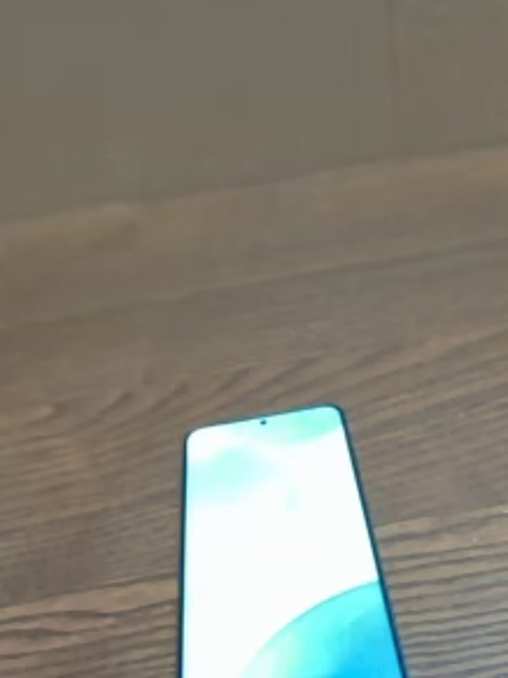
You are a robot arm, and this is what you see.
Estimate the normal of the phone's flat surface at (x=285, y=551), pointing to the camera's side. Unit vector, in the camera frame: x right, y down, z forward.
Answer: [-0.16, -0.81, -0.57]
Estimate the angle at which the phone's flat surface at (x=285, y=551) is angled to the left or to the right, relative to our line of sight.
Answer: To the left by 11 degrees.
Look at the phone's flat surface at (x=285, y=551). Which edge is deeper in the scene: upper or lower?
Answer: The upper edge.
